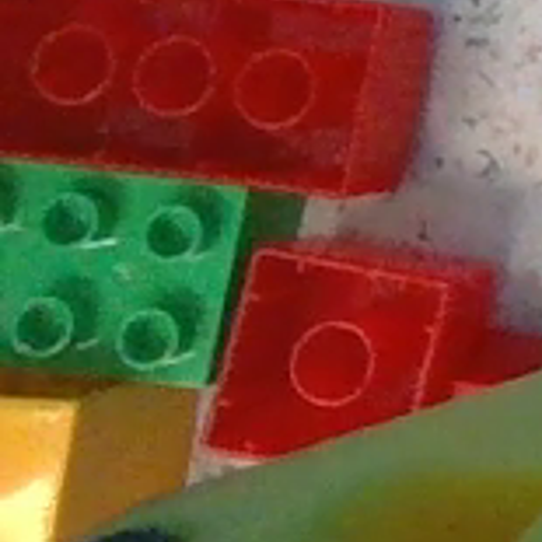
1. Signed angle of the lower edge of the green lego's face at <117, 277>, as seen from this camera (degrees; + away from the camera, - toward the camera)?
5
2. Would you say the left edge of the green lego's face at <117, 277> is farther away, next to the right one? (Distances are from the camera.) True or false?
True.
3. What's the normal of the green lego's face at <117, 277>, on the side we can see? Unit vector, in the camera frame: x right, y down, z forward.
x=-0.45, y=0.08, z=-0.89
